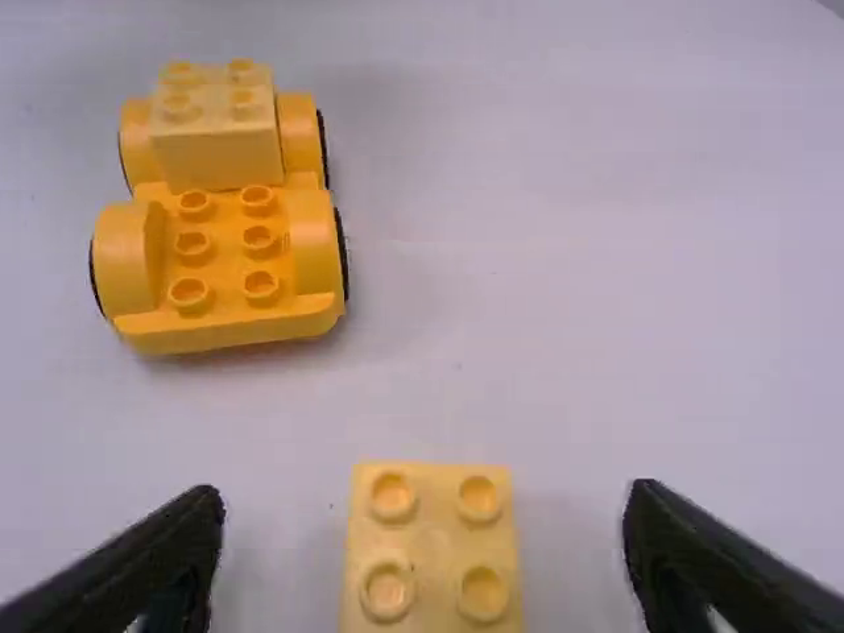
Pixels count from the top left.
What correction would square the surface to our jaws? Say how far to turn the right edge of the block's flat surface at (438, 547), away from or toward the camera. Turn it toward the camera by 6°.
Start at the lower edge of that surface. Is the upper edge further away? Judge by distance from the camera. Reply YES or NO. YES
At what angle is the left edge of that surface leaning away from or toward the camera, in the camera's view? Toward the camera by 7°.
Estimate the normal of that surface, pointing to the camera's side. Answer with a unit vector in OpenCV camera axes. (0.09, -0.61, -0.79)
